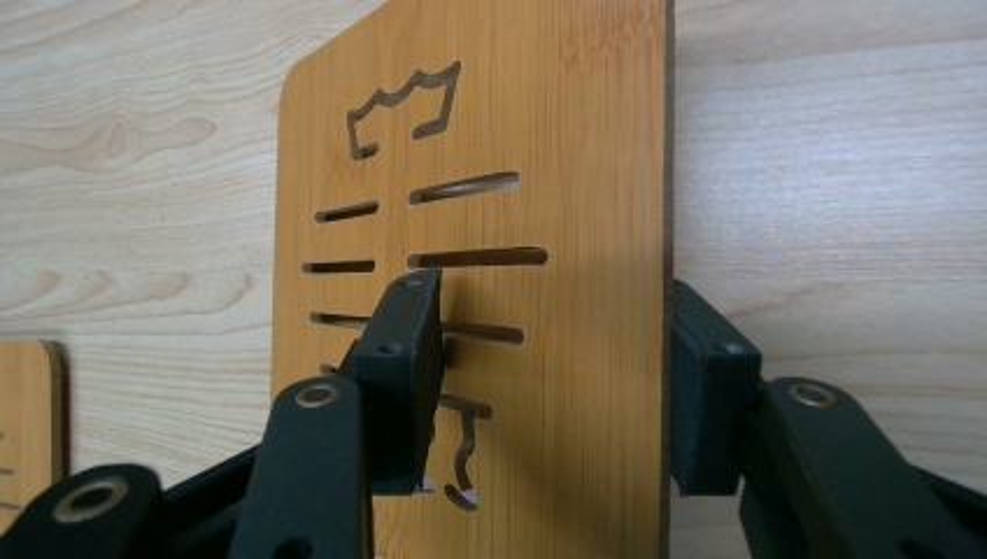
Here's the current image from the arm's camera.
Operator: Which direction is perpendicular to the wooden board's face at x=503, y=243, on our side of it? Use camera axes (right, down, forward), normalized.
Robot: (-0.62, -0.05, -0.78)
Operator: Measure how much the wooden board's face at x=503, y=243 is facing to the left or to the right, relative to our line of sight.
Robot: 38 degrees left.
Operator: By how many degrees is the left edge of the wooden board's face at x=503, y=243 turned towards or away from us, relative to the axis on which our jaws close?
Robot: 39 degrees away.
